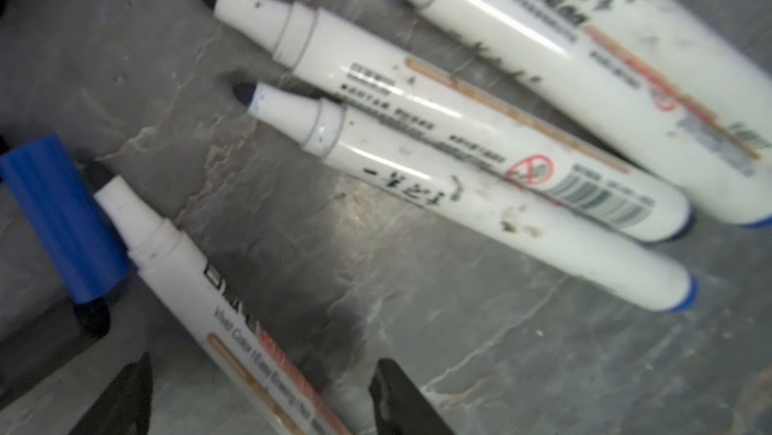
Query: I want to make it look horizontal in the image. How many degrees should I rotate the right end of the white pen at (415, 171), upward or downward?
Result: Turn it upward by 26°.
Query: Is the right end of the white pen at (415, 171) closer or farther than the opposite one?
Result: Farther.
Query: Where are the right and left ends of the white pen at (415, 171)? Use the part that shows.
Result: (692, 303) and (235, 85)
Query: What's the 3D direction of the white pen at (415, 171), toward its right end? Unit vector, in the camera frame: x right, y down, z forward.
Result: [0.82, 0.36, 0.45]
